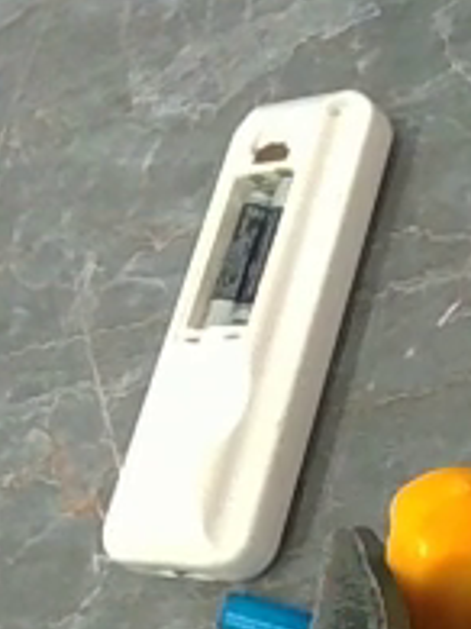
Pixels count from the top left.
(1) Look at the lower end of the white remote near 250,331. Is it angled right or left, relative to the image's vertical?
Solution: left
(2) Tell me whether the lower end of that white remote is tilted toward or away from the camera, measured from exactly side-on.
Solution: toward
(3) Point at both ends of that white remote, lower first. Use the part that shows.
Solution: 189,582 and 313,78
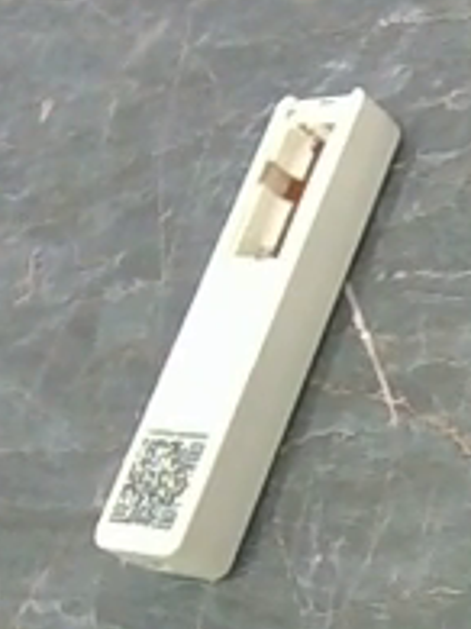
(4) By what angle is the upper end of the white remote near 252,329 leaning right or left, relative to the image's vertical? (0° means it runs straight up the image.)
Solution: right by 22 deg
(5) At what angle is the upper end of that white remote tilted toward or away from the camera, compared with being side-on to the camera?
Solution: away by 22 deg
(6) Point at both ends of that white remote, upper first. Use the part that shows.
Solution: 353,86 and 154,570
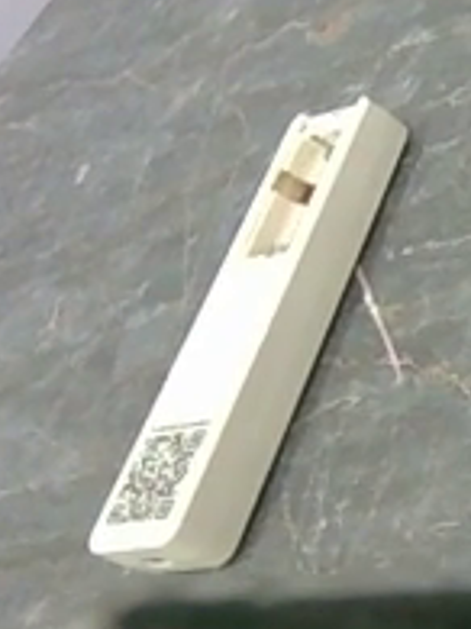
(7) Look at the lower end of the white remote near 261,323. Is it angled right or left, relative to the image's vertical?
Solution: left
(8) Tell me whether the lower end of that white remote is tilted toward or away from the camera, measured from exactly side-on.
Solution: toward
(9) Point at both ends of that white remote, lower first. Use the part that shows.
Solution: 153,570 and 360,98
